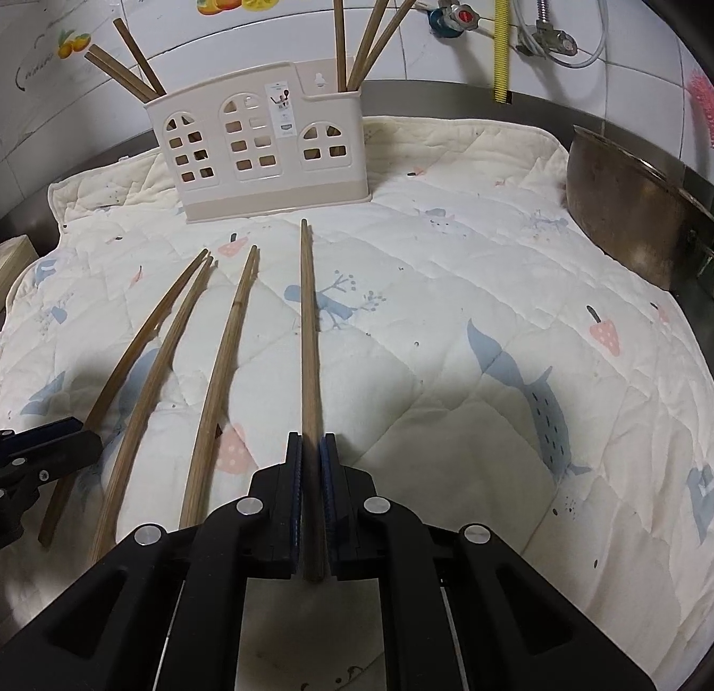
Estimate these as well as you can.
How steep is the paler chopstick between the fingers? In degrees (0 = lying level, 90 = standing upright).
0°

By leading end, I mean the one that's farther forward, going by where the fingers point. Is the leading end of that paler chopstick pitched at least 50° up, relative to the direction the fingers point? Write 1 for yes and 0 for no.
0

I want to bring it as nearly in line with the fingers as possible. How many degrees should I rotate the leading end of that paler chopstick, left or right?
turn it right by 1°

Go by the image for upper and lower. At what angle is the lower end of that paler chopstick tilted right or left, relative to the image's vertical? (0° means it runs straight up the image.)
right by 1°

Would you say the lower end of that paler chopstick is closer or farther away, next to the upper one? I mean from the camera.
closer

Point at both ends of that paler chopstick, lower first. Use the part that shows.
<314, 581> and <306, 219>

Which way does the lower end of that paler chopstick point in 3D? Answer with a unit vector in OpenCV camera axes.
[0.11, 0.73, -0.67]

